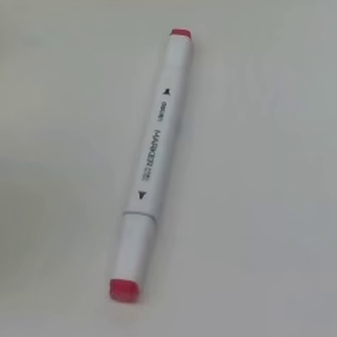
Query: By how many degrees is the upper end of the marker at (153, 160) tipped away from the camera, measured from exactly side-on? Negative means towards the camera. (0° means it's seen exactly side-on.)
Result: 34
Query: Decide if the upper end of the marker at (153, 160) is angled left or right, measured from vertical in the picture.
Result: Right
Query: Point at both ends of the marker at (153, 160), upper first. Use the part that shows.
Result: (183, 29) and (121, 301)
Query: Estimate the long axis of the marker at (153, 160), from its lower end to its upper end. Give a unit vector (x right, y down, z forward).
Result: (0.18, -0.82, 0.54)
